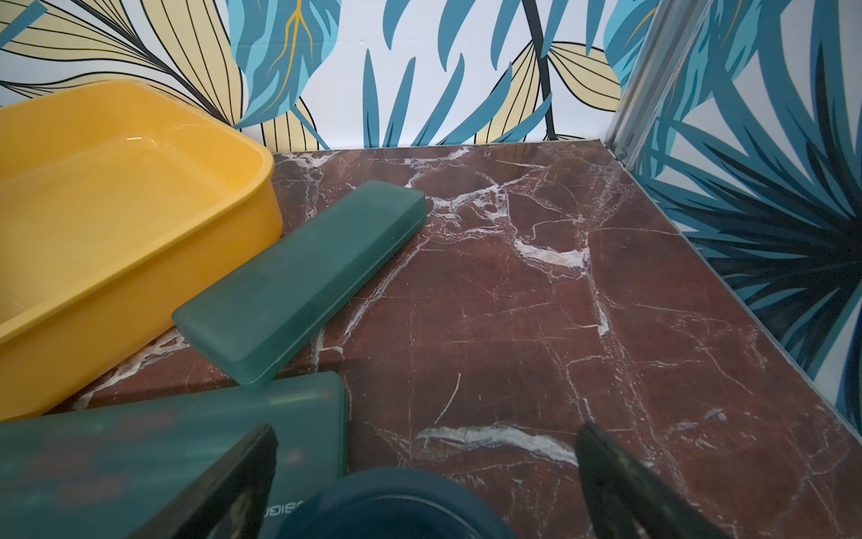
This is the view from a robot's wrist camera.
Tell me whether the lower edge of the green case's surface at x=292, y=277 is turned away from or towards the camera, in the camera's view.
Towards.
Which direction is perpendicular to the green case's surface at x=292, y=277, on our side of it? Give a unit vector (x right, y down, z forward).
[0.05, -0.75, -0.66]
